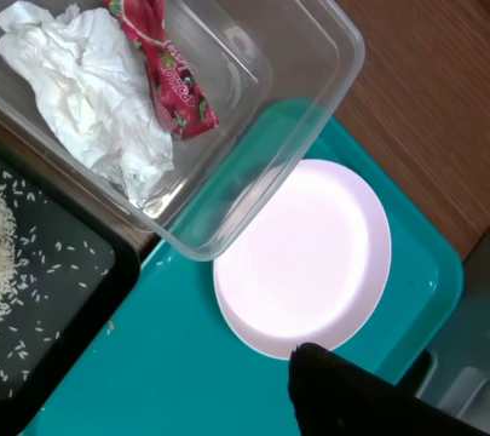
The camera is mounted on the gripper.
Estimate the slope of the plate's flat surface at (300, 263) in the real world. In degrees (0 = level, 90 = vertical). 2°
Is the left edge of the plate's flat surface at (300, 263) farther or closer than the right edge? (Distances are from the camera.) closer
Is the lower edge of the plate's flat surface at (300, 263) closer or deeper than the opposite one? deeper
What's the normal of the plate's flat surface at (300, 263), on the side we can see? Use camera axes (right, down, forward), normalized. [0.50, 0.11, -0.86]
